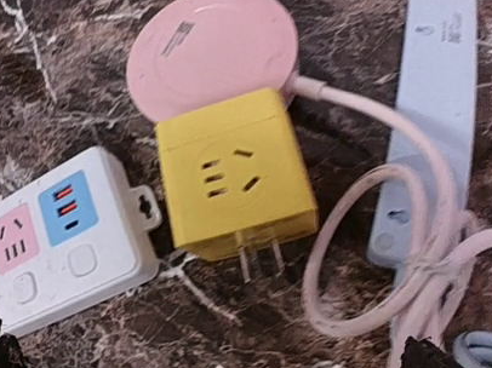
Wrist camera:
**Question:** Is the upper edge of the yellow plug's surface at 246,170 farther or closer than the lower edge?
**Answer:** farther

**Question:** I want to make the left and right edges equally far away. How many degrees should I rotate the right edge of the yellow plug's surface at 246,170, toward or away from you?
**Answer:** turn it 11 deg away from me

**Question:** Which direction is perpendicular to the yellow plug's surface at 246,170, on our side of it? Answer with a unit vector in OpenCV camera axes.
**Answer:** x=-0.18, y=-0.28, z=-0.94

